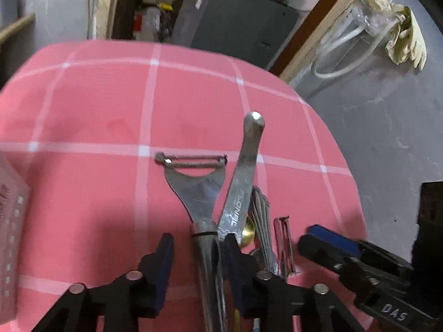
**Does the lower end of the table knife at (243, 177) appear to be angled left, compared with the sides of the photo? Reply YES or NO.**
YES

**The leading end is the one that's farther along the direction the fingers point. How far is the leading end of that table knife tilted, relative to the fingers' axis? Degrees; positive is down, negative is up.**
-51

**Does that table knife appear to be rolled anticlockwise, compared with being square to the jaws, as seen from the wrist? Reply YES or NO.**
NO

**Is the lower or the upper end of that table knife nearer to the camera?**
The lower end.

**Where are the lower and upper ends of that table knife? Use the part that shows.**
(225, 241) and (257, 112)

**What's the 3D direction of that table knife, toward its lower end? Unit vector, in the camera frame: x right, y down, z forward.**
x=-0.26, y=0.81, z=-0.52

